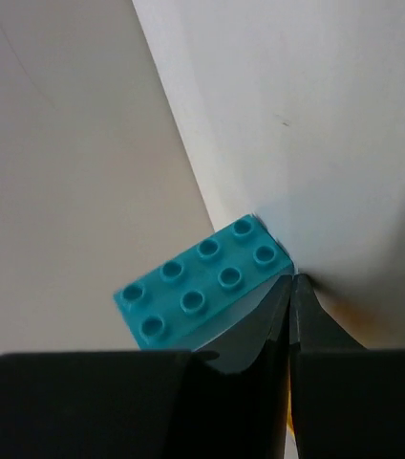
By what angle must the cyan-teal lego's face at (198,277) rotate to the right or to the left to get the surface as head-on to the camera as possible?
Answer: turn it to the right by 12°
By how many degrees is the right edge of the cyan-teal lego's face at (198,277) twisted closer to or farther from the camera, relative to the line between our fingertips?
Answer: farther from the camera by 4°
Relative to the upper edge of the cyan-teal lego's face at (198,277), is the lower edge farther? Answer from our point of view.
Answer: no
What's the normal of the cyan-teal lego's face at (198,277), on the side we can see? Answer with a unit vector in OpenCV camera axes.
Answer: x=-0.18, y=-0.50, z=-0.85
